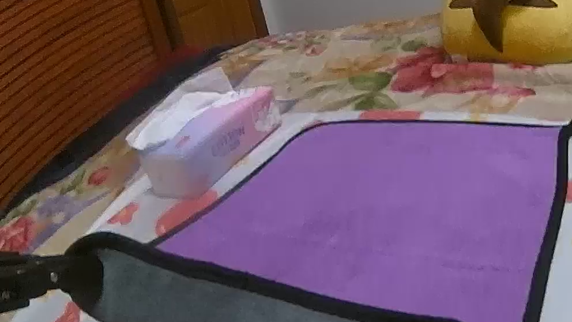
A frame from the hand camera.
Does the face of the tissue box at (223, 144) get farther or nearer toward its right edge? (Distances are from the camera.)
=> Farther.
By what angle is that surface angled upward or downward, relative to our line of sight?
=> Downward by 3 degrees.
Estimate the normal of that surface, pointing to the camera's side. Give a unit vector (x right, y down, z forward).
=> (0.76, 0.07, -0.64)
